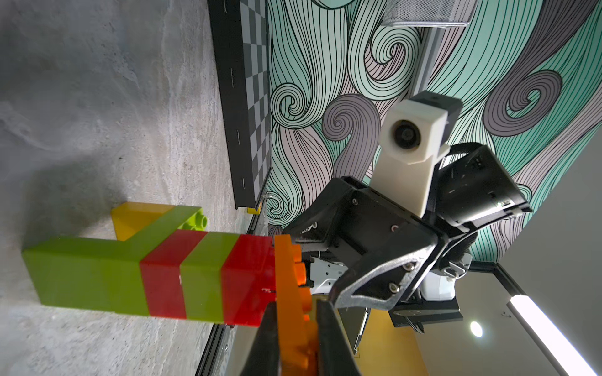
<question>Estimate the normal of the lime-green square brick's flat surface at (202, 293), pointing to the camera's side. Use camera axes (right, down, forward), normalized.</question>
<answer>x=-0.03, y=0.29, z=-0.96</answer>
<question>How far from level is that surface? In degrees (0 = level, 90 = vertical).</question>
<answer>89 degrees</answer>
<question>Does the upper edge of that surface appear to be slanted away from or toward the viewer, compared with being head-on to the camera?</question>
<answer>Toward</answer>
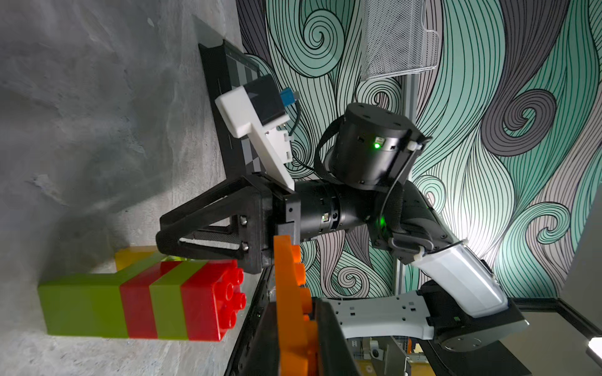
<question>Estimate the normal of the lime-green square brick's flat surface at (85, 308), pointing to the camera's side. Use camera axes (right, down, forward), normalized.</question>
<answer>x=-0.11, y=0.15, z=-0.98</answer>
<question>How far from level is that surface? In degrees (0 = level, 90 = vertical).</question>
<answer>90 degrees</answer>
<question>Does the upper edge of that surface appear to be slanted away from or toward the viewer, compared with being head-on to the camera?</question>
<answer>Toward</answer>
